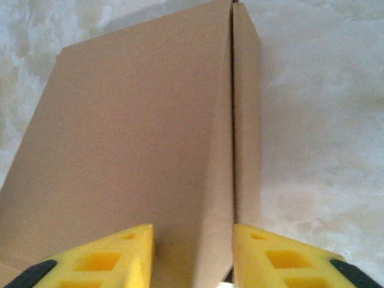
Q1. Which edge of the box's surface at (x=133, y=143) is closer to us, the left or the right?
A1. The right edge

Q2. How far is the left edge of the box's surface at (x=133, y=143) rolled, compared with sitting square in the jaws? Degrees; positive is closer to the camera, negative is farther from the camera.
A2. -27

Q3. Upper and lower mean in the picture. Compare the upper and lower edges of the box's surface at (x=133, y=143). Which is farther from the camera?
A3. The upper edge

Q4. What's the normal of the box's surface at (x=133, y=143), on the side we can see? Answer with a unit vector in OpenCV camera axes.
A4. [-0.45, -0.29, -0.85]

